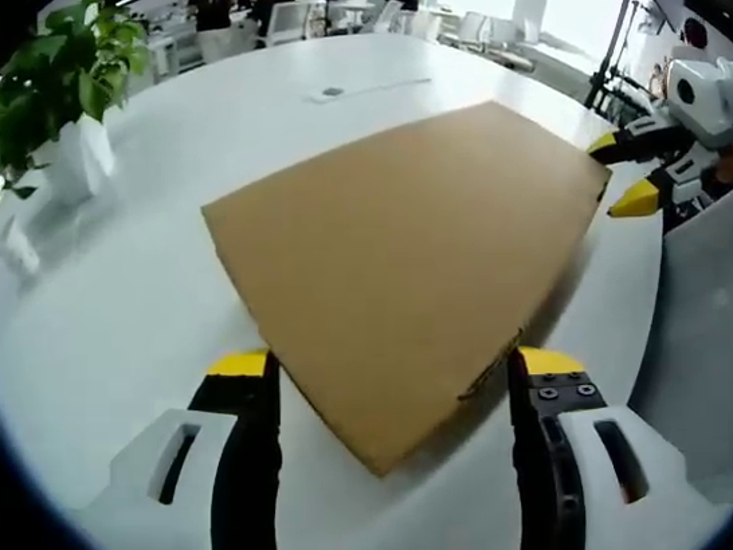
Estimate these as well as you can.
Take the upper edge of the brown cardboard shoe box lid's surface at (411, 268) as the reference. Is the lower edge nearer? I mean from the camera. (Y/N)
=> Y
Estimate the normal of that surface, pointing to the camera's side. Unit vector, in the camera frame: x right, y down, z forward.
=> [0.03, -0.53, -0.85]
